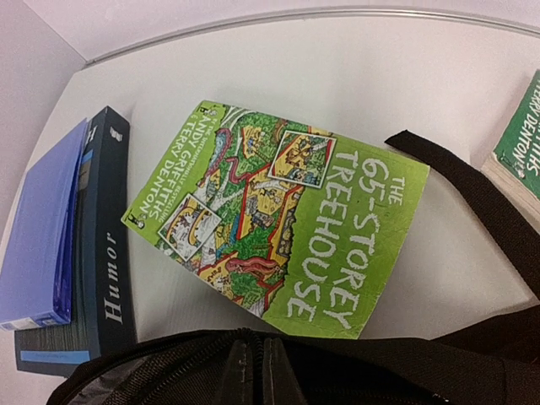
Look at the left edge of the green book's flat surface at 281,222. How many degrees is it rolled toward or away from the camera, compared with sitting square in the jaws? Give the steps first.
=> Normal (right, down, forward): (-0.29, -0.38, -0.88)
Line between the fingertips: (1.00, -0.01, 0.02)
Result: Away from the camera by 18°
